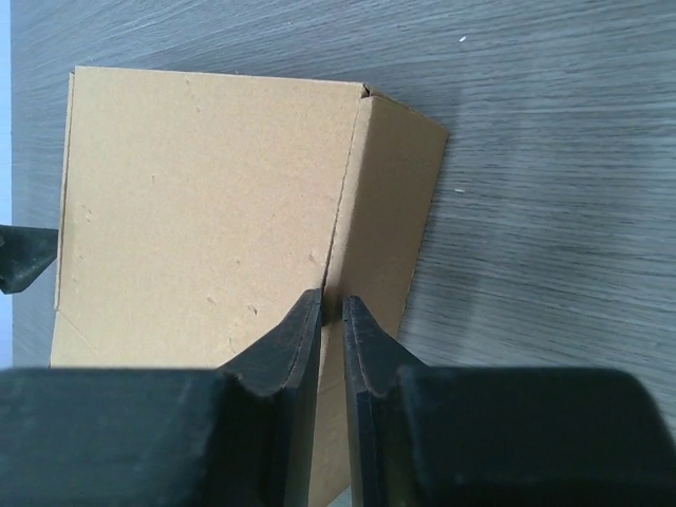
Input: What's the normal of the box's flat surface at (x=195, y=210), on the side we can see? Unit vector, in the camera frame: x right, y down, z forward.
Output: x=-0.62, y=0.04, z=-0.79
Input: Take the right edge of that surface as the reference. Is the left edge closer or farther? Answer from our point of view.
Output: Farther
